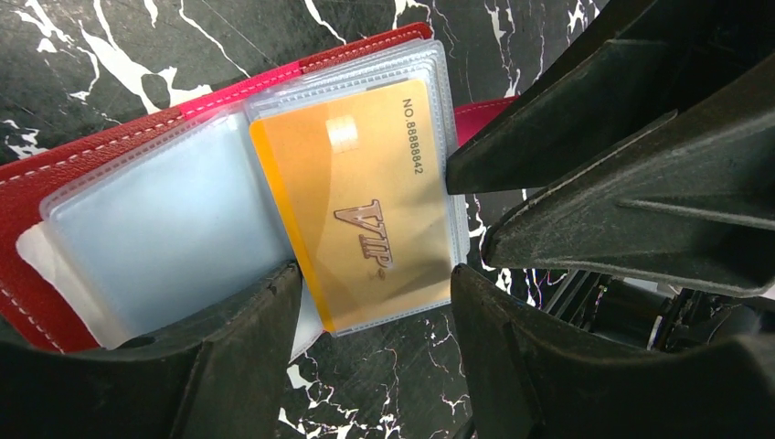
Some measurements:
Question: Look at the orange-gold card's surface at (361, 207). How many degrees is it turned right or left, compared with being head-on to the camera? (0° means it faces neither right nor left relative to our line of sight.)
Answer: 13° right.

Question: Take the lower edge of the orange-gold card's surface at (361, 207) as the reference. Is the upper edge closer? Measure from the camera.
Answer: Yes.

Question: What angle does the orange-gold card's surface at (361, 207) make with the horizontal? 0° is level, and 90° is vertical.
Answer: 28°.

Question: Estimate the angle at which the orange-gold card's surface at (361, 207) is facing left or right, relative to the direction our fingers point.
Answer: 16° right.

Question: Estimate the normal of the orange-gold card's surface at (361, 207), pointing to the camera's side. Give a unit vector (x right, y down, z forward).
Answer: [0.26, 0.41, -0.87]

